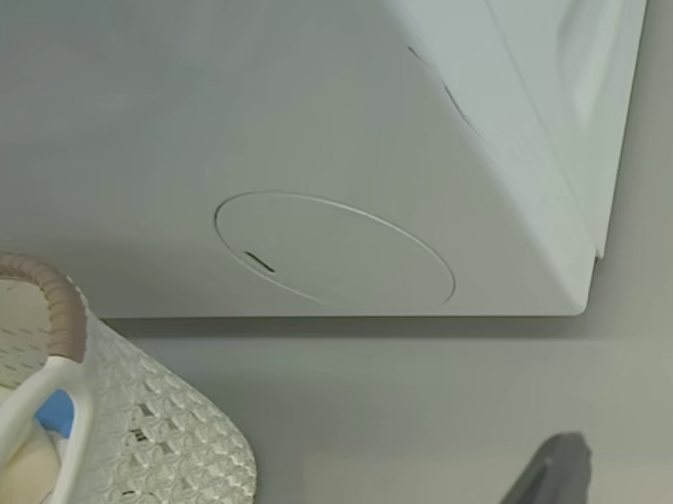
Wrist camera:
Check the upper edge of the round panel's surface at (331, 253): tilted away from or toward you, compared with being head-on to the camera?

Toward.

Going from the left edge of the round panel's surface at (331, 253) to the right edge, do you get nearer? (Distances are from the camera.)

Yes.

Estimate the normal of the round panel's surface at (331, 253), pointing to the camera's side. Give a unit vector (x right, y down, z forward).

(-0.29, 0.85, -0.45)

